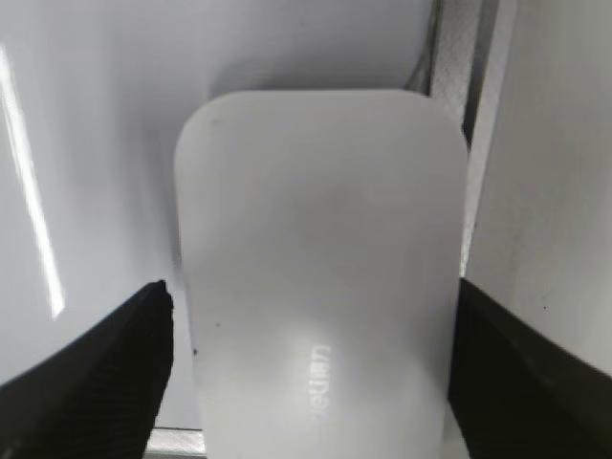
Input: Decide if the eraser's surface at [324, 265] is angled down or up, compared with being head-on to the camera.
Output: down
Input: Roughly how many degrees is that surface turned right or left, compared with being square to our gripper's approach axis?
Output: 3° left
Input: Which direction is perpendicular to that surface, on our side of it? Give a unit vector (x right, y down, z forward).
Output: x=-0.03, y=0.30, z=-0.95
